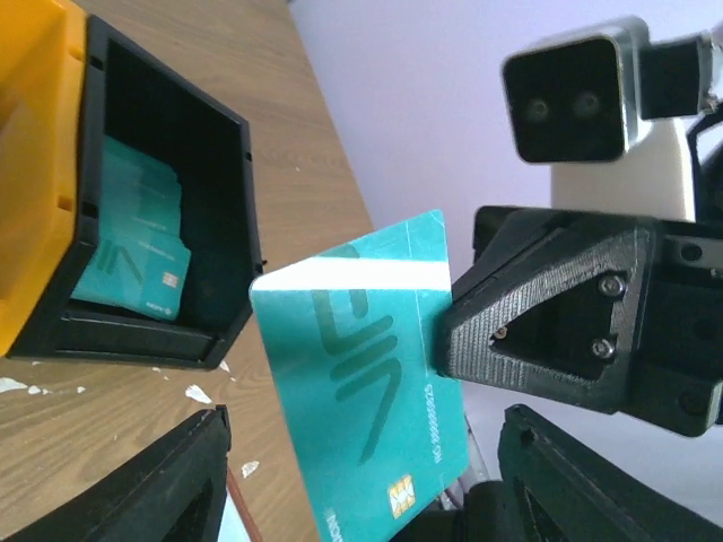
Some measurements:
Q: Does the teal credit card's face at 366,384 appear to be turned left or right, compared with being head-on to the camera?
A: Right.
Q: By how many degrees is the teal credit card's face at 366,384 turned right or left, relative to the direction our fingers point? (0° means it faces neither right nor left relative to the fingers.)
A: Right by 37 degrees.
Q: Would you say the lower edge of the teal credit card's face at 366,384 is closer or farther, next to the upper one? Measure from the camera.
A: Farther.
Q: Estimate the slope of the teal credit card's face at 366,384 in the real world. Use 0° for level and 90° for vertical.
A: 39 degrees.
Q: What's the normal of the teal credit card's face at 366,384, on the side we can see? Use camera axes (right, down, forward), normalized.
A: x=0.60, y=0.19, z=-0.78
